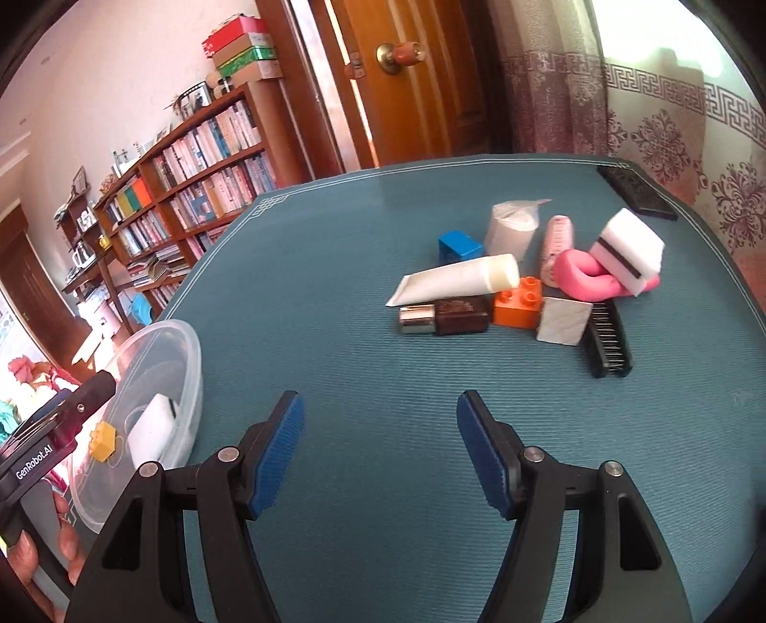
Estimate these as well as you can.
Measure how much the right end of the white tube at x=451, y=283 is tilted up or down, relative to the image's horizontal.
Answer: 13 deg up
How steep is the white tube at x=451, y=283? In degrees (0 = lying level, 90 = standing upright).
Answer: 24 deg
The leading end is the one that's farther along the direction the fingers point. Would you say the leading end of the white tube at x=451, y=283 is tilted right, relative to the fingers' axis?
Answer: nope
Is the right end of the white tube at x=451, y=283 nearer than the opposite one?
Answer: yep
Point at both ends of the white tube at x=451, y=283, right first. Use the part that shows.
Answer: x=519, y=268 and x=383, y=298
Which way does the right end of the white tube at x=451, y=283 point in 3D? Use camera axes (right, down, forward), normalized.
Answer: [0.71, -0.14, -0.69]
